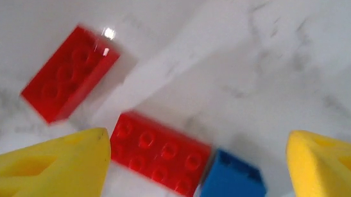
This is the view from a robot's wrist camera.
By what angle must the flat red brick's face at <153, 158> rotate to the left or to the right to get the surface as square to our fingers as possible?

Turn it 5 deg to the right.

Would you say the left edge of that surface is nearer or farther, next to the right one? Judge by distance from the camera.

Farther.

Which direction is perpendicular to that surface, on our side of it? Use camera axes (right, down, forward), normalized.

[-0.17, 0.05, -0.98]

